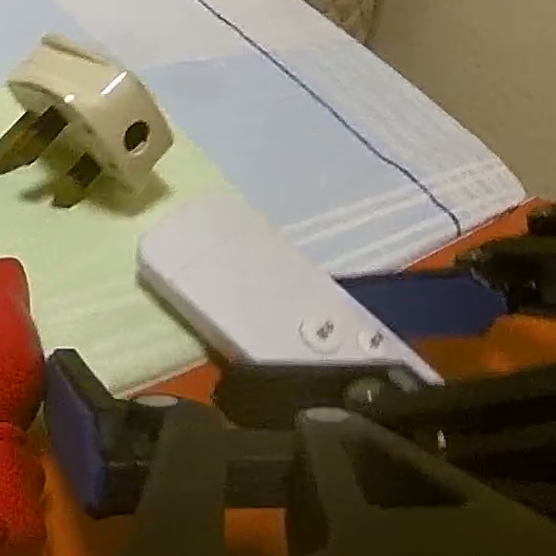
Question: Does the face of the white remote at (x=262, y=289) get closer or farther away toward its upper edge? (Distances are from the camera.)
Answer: Farther away.

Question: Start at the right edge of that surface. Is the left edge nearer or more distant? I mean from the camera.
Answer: Nearer.

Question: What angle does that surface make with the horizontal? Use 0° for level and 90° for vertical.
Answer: 9 degrees.

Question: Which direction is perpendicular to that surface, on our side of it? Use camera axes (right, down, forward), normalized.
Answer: (0.31, -0.59, -0.75)

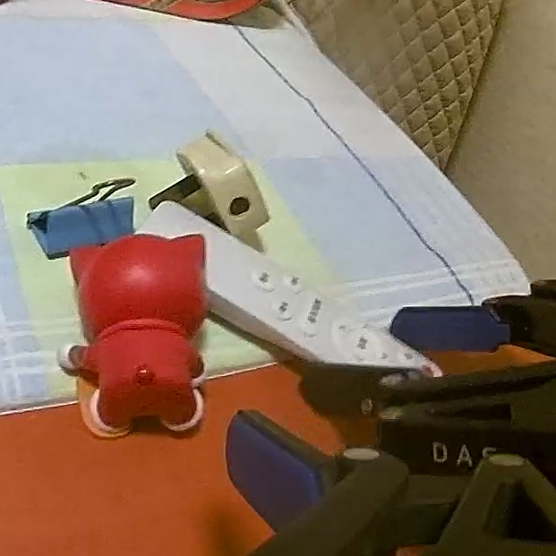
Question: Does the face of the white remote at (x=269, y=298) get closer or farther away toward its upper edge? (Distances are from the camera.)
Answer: Farther away.

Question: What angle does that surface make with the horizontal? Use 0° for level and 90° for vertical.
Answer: 6 degrees.

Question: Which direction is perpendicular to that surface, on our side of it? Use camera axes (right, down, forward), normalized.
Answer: (0.42, -0.62, -0.67)

